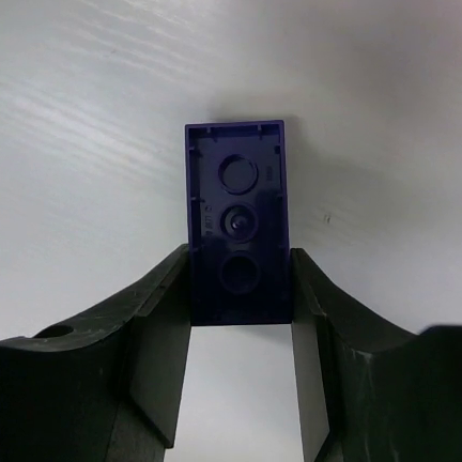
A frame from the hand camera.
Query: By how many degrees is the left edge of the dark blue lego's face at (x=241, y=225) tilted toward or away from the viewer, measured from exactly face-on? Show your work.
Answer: Normal (right, down, forward): x=-0.07, y=-0.02, z=-1.00
Result: Away from the viewer by 3 deg.
